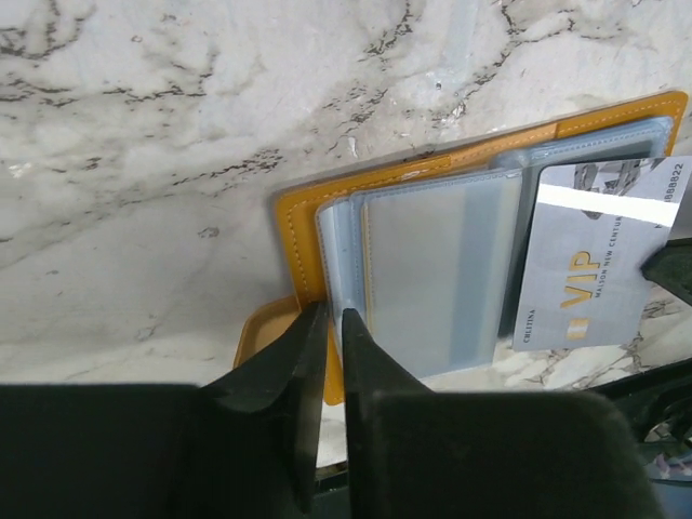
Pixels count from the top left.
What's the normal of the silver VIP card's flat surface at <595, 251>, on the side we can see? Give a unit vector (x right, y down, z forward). x=0.07, y=0.54, z=-0.84
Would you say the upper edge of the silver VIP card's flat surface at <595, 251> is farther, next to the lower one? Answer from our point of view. no
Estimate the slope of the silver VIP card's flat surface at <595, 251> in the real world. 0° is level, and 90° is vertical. 14°
